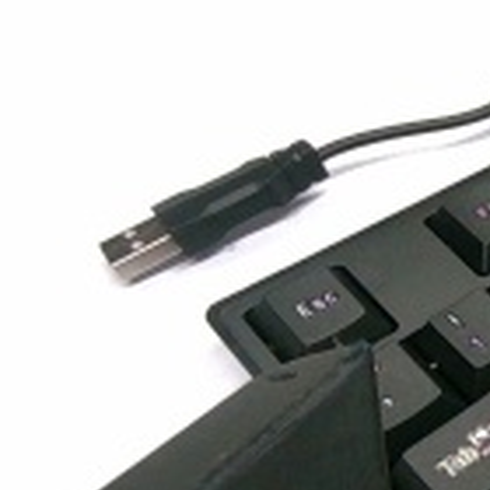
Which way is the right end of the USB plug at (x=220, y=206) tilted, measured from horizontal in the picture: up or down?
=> up
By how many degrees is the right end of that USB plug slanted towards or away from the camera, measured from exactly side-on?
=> away by 6°
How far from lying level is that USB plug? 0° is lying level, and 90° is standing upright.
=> 7°
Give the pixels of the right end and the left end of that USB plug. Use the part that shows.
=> (x=317, y=153) and (x=113, y=265)
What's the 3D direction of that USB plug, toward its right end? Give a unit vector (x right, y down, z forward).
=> x=0.82, y=-0.56, z=0.09
